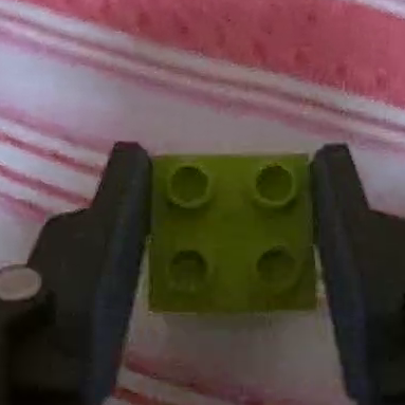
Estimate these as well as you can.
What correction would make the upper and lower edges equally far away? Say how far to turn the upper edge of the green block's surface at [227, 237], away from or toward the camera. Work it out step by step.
Normal (right, down, forward): [-0.09, 0.12, -0.99]
Result: Turn it 10 deg away from the camera.
